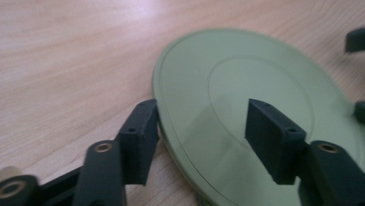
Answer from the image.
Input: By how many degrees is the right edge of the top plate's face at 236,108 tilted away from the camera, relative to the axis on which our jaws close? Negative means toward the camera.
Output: 11
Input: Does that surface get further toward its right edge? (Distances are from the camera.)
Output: yes
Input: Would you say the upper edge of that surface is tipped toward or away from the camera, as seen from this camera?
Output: away
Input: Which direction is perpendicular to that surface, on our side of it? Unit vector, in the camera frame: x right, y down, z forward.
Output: [0.19, -0.48, -0.86]
